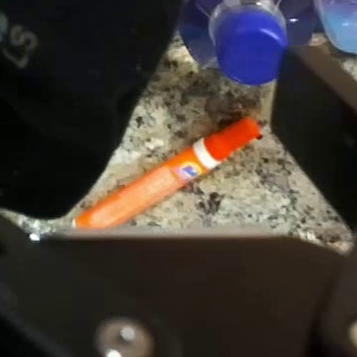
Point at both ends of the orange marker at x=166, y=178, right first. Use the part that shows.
x=257, y=123 and x=78, y=232
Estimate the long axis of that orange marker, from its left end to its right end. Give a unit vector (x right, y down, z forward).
(0.77, -0.49, -0.40)
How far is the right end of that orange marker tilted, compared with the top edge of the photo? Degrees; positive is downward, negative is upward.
-31
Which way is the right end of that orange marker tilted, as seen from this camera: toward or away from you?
Toward.
